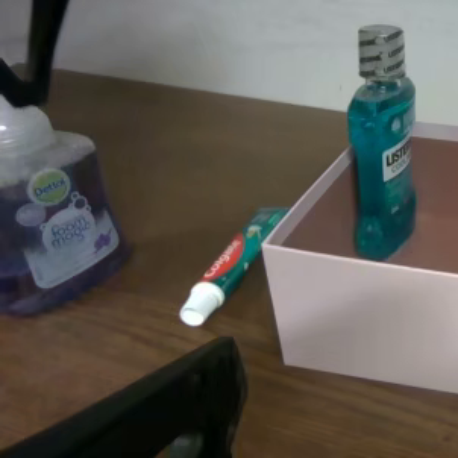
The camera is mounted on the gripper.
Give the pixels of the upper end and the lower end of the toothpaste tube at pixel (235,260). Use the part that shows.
(278,203) and (187,324)

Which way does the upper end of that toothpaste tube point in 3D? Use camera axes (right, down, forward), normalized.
[0.40, -0.53, 0.75]

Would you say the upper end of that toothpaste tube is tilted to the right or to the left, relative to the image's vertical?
to the right

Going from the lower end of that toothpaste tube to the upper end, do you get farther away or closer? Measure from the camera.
farther away

